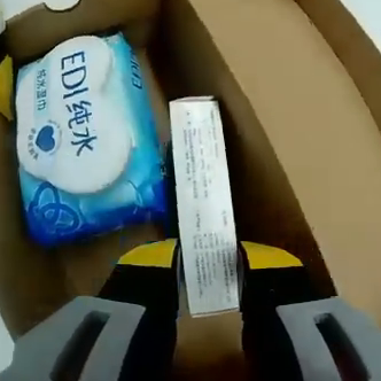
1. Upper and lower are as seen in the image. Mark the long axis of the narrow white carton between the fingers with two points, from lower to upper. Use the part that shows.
216,314 and 193,97
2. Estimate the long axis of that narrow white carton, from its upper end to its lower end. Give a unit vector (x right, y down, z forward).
[0.09, 0.99, -0.13]
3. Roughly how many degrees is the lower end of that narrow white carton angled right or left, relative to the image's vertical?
right by 6°
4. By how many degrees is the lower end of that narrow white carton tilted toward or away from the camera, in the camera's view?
toward by 4°
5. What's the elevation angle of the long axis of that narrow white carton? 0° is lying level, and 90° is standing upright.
1°
